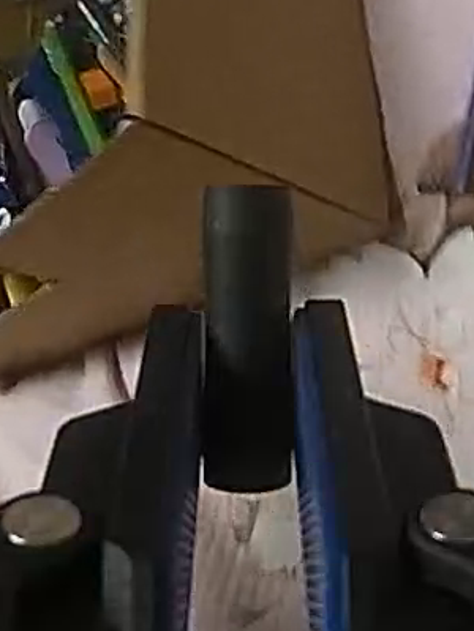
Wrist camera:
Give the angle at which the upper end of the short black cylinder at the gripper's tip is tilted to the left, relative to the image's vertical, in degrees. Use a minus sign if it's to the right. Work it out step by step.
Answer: Ends: upper (248, 185); lower (249, 494)
Result: 0
